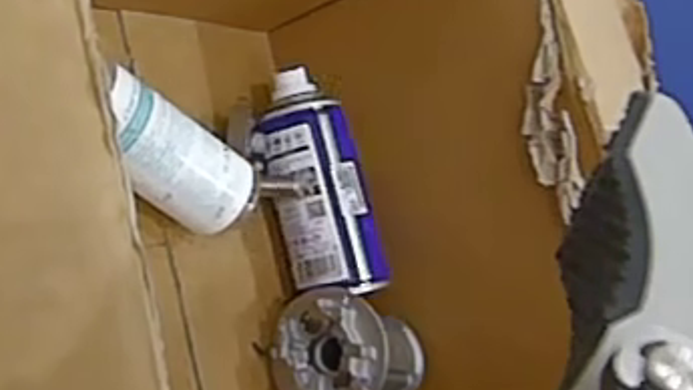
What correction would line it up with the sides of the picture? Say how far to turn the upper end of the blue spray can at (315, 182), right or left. turn it 16 degrees right
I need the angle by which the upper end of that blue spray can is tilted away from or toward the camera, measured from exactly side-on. 9 degrees away from the camera
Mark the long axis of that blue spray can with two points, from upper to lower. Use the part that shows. (283, 70) and (347, 297)
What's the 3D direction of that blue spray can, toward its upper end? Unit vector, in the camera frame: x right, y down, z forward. [-0.27, -0.95, 0.14]
